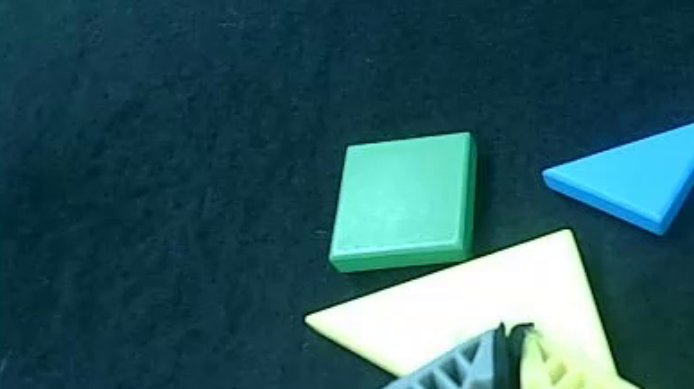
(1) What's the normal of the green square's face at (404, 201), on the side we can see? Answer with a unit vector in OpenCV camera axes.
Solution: x=-0.40, y=-0.52, z=-0.75
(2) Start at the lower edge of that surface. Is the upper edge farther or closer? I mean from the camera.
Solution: Farther.
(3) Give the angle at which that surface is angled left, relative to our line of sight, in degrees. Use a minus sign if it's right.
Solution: 24
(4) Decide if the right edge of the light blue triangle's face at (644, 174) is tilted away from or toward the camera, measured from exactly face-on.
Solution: Toward.
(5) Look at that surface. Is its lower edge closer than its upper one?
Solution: Yes.
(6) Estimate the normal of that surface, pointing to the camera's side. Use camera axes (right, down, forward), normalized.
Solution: x=-0.40, y=-0.57, z=-0.71
